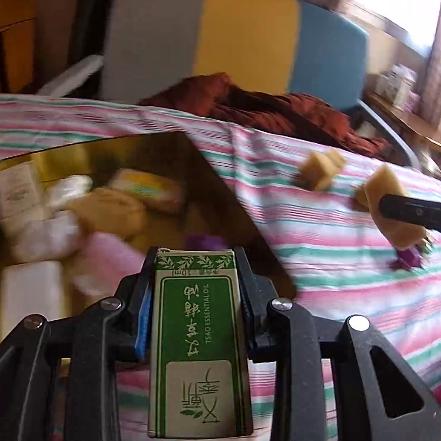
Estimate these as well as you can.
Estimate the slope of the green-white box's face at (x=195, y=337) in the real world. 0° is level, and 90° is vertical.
9°
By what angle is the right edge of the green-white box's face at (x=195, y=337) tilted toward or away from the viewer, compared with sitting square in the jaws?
toward the viewer by 2°
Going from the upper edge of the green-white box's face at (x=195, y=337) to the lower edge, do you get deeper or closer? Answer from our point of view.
closer
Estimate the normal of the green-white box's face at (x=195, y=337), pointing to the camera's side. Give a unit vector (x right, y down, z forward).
x=0.05, y=-0.70, z=-0.71
